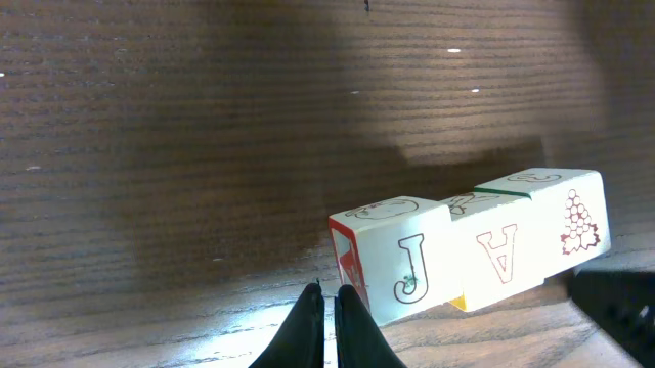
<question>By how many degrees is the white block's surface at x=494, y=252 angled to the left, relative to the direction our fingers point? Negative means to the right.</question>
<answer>-16</answer>
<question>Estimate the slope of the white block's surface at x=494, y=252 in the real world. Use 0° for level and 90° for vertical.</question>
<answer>1°</answer>
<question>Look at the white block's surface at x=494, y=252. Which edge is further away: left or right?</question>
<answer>right</answer>
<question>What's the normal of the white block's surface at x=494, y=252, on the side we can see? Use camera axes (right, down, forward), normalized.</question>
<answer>x=0.24, y=0.04, z=-0.97</answer>
